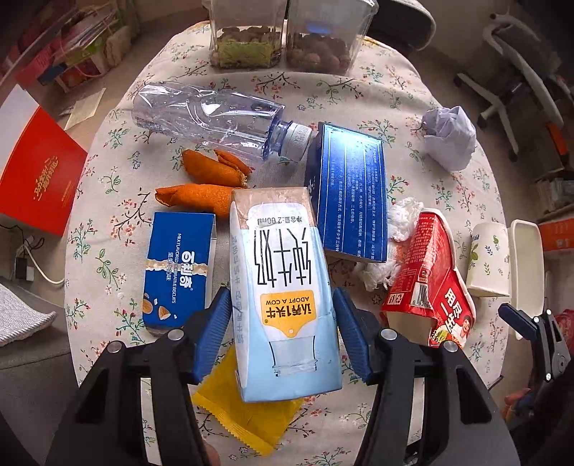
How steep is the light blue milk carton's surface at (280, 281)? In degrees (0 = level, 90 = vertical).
12 degrees

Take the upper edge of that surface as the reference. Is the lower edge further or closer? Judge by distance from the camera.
closer

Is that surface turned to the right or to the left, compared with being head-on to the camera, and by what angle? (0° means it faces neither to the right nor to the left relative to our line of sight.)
3 degrees to the right

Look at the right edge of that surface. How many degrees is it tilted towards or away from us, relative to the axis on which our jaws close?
3 degrees away from us

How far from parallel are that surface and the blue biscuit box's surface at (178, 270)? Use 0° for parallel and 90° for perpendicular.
11 degrees

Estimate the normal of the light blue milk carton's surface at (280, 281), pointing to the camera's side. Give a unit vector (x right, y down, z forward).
x=0.08, y=-0.42, z=-0.90

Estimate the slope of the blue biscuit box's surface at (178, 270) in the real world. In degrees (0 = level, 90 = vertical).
2 degrees

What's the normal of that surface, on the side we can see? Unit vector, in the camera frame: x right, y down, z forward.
x=0.08, y=-0.24, z=-0.97

